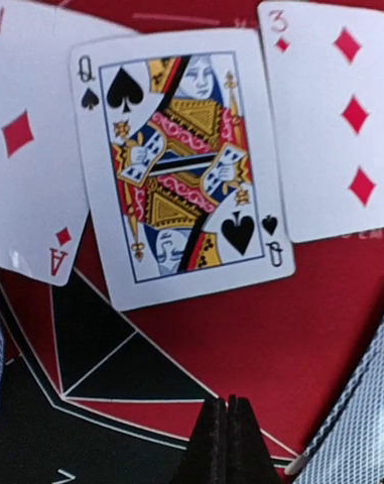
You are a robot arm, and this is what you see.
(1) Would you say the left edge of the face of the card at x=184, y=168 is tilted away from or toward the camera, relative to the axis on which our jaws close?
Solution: Toward
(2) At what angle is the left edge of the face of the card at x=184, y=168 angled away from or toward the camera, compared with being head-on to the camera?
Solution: 5° toward
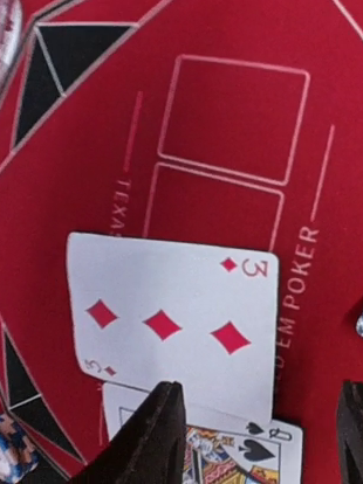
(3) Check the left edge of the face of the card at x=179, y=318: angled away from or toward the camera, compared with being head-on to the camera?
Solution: Away
